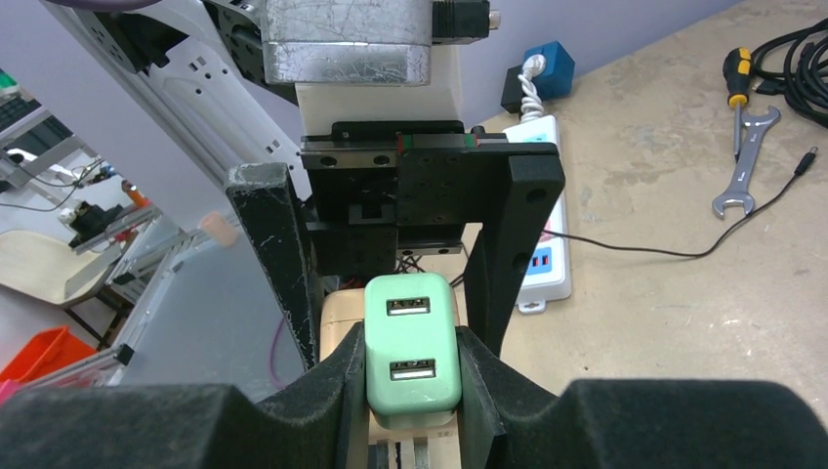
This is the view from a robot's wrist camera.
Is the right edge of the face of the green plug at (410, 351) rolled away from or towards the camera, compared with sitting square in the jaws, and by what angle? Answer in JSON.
{"direction": "towards", "degrees": 2}

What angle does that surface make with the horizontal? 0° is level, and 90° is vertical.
29°

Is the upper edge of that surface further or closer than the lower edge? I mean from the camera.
further

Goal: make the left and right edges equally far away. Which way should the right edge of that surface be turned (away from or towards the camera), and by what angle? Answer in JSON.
{"turn": "away", "degrees": 3}

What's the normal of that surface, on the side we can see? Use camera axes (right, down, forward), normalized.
(-0.04, -0.51, -0.86)

